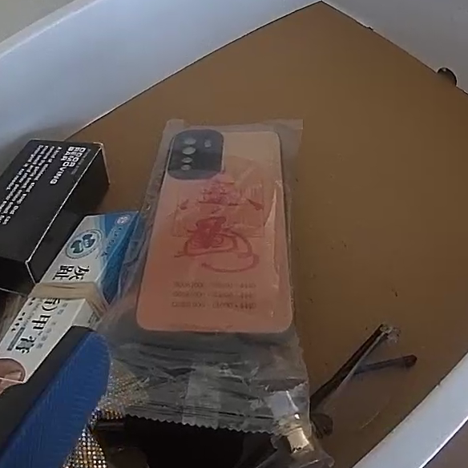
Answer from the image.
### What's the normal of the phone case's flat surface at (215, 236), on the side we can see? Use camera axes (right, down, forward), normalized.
x=-0.07, y=-0.71, z=-0.70

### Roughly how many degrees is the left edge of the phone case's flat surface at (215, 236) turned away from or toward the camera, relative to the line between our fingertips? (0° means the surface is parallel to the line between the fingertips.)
Toward the camera by 2 deg

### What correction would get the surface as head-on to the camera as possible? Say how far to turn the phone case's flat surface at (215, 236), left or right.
Turn it right by 8 deg

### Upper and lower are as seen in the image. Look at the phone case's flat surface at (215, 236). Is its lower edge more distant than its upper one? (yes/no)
No

